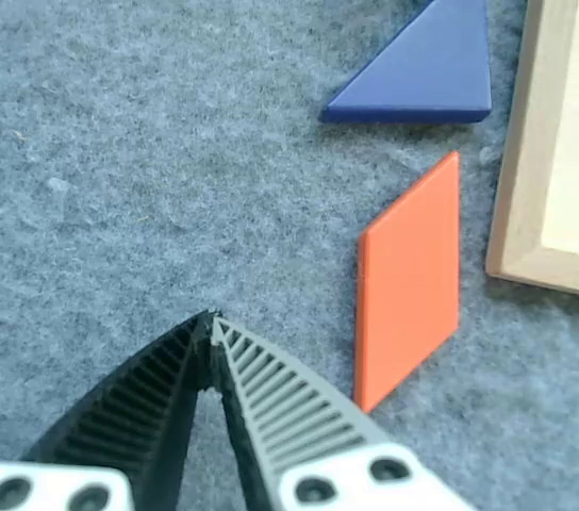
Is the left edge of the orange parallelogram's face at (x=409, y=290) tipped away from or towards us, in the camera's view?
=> Towards
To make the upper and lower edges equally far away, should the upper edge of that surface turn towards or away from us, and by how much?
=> 0°
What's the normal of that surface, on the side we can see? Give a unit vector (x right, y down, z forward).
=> (0.14, -0.07, -0.99)
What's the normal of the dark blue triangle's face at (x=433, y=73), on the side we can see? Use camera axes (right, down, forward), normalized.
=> (0.13, -0.06, -0.99)
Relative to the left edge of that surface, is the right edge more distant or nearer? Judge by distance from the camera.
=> More distant
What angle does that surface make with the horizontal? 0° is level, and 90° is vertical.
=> 2°
